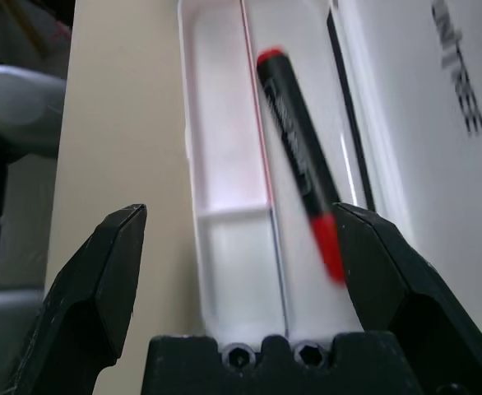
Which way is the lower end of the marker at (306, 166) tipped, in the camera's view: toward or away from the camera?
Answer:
toward
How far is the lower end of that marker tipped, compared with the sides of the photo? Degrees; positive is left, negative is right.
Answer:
-17
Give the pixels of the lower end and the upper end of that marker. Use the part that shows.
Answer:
(341, 283) and (269, 49)
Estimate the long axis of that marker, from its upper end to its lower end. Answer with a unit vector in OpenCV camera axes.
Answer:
(0.24, 0.95, -0.22)
